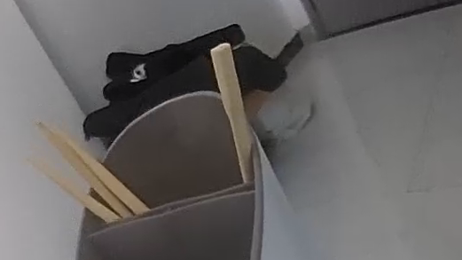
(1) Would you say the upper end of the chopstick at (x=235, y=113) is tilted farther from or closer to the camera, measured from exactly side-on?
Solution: closer
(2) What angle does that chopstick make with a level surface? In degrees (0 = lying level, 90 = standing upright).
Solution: 71°
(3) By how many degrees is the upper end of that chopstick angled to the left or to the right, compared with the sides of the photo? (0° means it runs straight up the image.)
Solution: 13° left
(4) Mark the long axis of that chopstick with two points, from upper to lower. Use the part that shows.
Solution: (x=219, y=44) and (x=250, y=182)
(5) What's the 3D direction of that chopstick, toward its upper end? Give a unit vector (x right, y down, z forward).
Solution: (-0.21, -0.85, -0.48)
